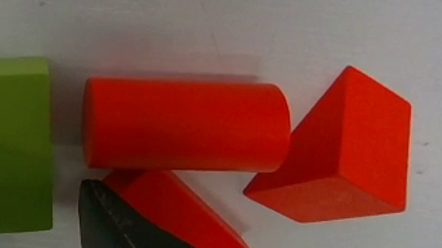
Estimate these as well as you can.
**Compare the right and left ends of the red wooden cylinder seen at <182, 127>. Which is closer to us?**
left

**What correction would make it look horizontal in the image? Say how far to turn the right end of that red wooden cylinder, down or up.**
turn it 1° up

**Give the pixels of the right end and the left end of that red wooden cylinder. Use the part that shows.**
<290, 128> and <84, 125>

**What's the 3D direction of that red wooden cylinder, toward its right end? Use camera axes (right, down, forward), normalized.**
(0.93, 0.01, 0.38)

